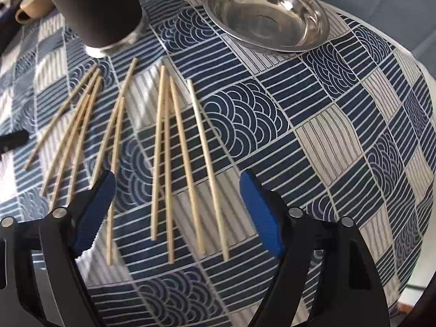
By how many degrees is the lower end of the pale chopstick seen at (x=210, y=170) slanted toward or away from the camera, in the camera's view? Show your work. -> Ends: lower (x=227, y=260); upper (x=189, y=78)
Axis, upper to lower (right, down, forward): x=0.22, y=0.97, z=-0.13
Result: 8° toward
